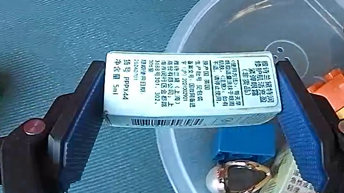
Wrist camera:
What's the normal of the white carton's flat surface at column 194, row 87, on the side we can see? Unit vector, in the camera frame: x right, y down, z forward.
x=0.02, y=-0.30, z=-0.95

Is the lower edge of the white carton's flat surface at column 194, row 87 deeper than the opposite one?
No.

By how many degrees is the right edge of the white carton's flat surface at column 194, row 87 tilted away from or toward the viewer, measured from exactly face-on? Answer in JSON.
{"direction": "away", "degrees": 5}

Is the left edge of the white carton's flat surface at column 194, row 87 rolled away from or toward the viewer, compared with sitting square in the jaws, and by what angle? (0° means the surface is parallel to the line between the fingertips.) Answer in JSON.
{"direction": "toward", "degrees": 3}

